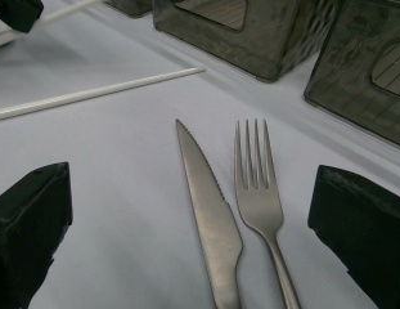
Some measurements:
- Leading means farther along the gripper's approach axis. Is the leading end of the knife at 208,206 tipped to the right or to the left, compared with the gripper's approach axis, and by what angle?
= to the left by 9 degrees
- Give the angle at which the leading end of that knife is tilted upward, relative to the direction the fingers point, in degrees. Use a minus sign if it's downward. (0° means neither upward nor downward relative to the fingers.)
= 31
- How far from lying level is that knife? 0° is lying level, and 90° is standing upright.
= 0 degrees
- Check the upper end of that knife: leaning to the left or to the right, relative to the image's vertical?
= to the left
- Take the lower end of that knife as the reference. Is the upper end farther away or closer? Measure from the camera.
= farther away
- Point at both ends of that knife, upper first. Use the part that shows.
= 183,118 and 236,308
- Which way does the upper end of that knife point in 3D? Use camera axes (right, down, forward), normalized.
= x=-0.22, y=-0.75, z=0.62
